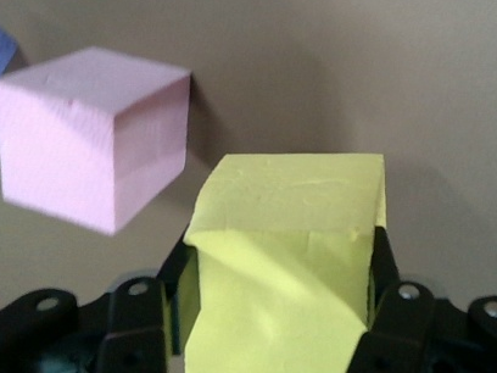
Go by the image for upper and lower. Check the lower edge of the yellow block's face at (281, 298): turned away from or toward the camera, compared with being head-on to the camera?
away

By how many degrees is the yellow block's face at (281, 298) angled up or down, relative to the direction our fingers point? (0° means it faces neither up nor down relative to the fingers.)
down by 3 degrees

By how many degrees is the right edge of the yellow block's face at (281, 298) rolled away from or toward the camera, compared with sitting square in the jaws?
toward by 5 degrees

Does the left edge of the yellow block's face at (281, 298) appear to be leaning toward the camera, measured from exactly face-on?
no

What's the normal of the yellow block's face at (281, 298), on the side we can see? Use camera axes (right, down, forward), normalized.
(-0.22, 0.34, -0.91)

